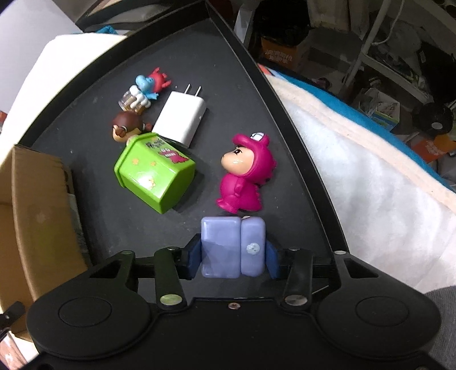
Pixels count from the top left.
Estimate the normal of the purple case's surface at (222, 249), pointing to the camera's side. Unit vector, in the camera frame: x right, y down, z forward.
(-0.11, -0.08, -0.99)
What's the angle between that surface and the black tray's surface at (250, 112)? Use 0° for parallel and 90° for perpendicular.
4°
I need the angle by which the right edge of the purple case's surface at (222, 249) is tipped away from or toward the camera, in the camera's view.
8° toward the camera
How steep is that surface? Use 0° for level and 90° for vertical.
4°
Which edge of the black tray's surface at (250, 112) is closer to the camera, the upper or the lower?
the lower edge
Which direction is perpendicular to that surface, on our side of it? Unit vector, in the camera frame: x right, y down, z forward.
(-0.16, -0.12, -0.98)
